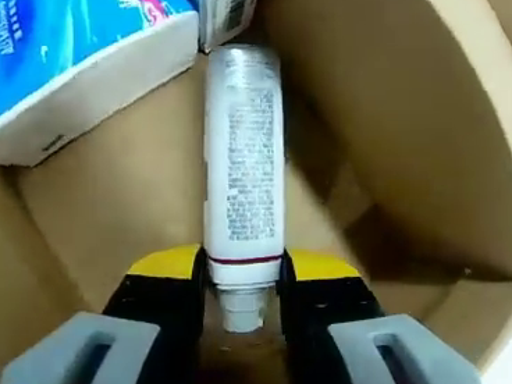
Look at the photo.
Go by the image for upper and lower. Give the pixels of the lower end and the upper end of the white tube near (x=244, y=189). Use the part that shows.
(x=246, y=331) and (x=241, y=44)

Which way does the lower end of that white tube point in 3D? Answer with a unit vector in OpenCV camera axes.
(0.02, 0.99, 0.11)

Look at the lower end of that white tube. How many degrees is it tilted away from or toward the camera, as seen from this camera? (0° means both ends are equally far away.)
Away from the camera by 8°

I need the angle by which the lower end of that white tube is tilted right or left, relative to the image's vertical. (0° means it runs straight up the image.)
Right by 1°

